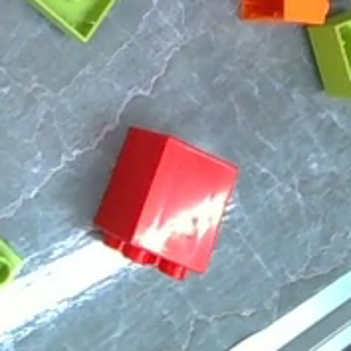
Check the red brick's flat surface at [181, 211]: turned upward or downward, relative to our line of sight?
downward
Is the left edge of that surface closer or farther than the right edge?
closer
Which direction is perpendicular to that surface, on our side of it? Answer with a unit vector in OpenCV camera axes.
(0.48, 0.14, -0.86)
